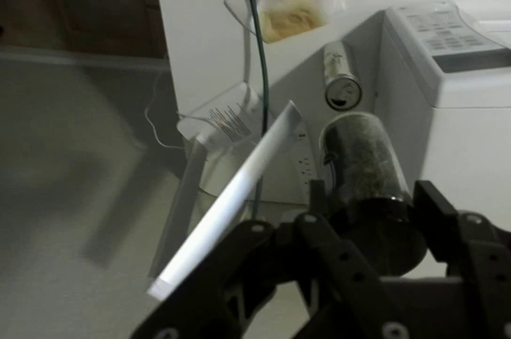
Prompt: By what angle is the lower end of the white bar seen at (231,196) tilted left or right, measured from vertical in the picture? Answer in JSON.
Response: {"direction": "left", "degrees": 35}

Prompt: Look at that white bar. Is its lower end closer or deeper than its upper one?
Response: Closer.

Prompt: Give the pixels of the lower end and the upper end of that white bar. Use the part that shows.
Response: (159,300) and (296,105)

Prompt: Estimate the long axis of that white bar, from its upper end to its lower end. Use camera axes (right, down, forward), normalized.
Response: (-0.52, 0.76, -0.39)

